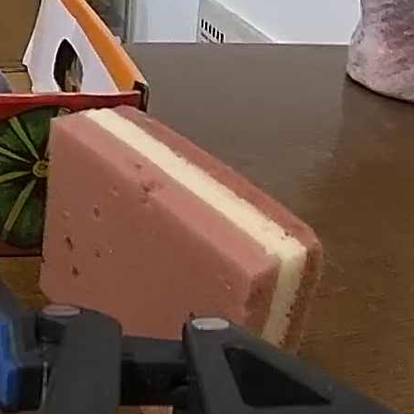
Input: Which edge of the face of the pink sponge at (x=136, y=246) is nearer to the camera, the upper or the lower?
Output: The upper edge.
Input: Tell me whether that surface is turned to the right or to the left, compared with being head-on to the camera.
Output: To the left.
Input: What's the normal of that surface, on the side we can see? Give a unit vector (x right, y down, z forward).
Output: x=-0.75, y=0.20, z=-0.63
